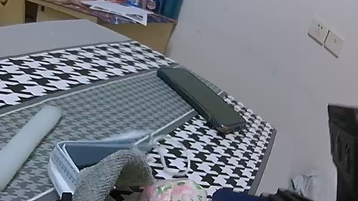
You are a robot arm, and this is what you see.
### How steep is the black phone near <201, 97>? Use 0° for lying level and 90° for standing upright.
0°

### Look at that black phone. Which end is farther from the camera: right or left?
left

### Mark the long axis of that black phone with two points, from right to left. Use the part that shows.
<239, 133> and <161, 64>

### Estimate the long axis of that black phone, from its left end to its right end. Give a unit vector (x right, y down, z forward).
x=0.63, y=0.57, z=-0.53

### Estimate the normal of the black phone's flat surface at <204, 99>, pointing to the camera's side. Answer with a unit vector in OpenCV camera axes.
x=0.38, y=-0.82, z=-0.43

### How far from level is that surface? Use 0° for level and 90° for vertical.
1°

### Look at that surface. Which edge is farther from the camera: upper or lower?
upper

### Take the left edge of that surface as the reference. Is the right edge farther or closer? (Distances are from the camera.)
farther

